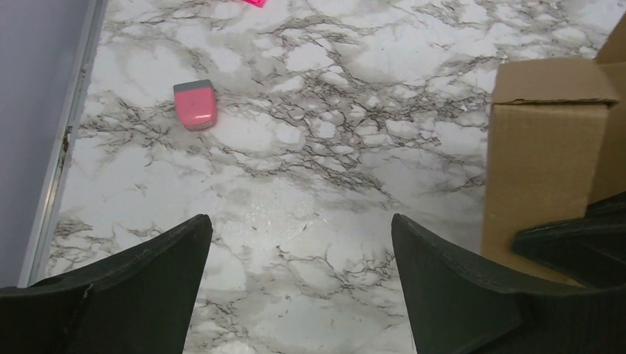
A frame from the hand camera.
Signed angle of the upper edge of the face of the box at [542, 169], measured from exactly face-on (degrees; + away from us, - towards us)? -28
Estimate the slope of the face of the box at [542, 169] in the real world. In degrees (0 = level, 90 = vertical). 53 degrees
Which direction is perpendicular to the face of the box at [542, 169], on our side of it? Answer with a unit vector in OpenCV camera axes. x=-0.48, y=0.48, z=-0.73
